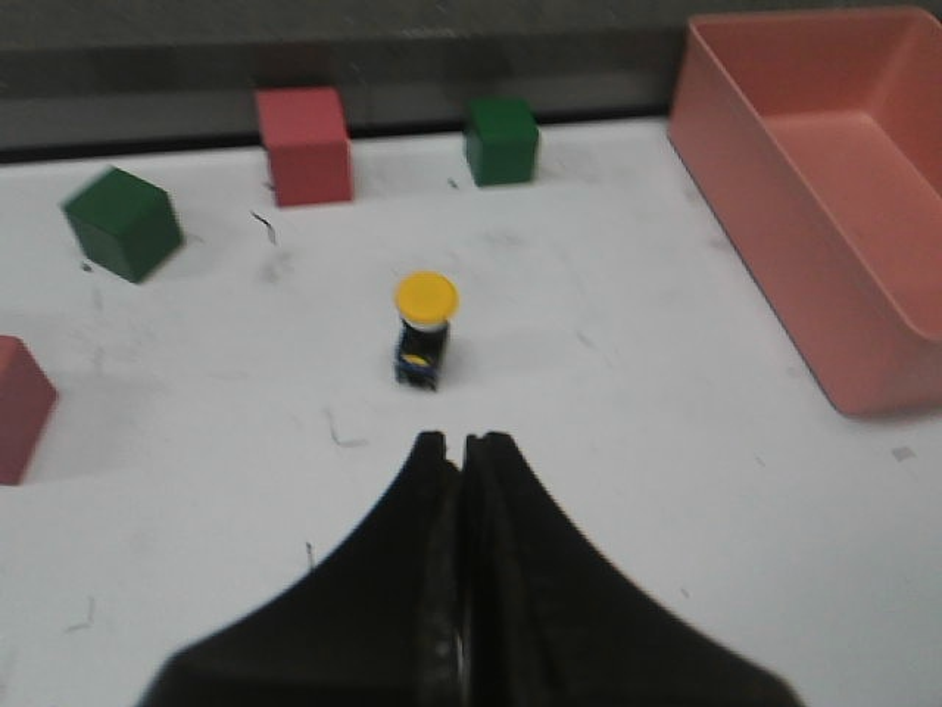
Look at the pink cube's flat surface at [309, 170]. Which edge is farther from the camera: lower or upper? The lower edge.
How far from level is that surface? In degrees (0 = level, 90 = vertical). 89 deg.
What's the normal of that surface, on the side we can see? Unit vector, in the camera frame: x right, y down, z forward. x=0.24, y=0.82, z=-0.53
